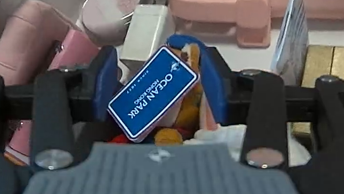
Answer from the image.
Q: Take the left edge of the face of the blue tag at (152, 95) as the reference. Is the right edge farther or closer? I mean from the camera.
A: closer
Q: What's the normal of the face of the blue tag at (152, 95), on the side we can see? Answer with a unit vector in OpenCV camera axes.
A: [-0.41, -0.31, -0.85]
